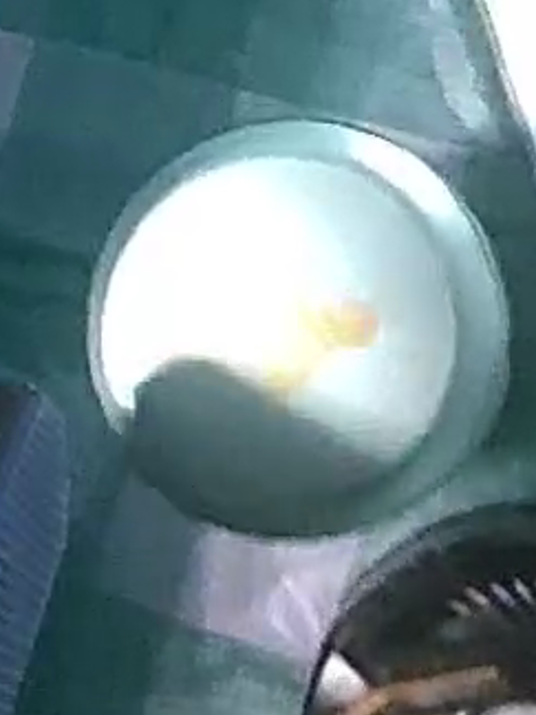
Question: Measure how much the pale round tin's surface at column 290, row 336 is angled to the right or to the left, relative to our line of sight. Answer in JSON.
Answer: {"direction": "left", "degrees": 8}

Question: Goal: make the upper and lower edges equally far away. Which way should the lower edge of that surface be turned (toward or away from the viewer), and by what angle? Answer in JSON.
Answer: {"turn": "toward", "degrees": 1}

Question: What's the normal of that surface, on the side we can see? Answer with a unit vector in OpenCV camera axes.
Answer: x=-0.15, y=0.03, z=-0.99

